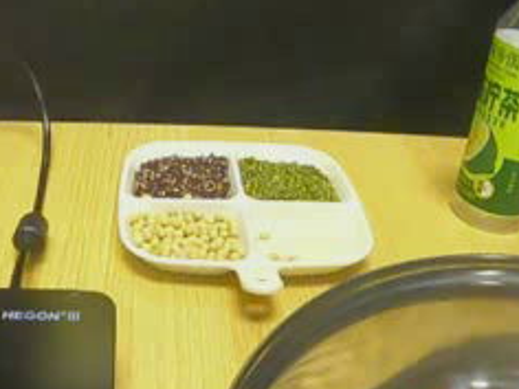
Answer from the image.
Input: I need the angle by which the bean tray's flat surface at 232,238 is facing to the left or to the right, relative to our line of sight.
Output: 9 degrees right
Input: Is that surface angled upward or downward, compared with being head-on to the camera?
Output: up
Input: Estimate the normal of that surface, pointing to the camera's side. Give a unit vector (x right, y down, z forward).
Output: [0.12, -0.85, -0.52]
